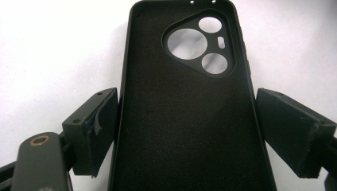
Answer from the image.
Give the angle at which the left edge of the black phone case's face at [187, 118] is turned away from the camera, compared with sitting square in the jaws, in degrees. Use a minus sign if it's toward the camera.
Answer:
1
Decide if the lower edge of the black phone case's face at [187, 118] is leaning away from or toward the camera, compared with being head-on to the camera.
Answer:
toward the camera
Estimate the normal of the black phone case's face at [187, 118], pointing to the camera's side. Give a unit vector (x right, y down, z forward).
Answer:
x=-0.01, y=-0.43, z=-0.90
